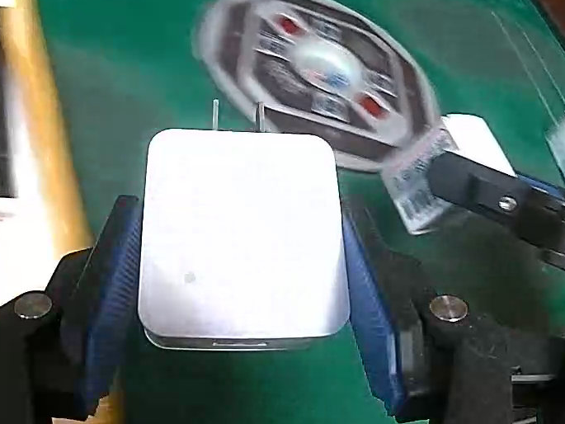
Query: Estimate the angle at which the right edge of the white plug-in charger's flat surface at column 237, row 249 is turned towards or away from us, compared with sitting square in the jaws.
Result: 5° away
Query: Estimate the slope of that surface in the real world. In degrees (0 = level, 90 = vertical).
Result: 19°
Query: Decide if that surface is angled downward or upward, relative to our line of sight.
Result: Up
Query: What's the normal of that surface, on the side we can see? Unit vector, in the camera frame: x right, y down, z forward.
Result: (0.18, -0.31, -0.93)
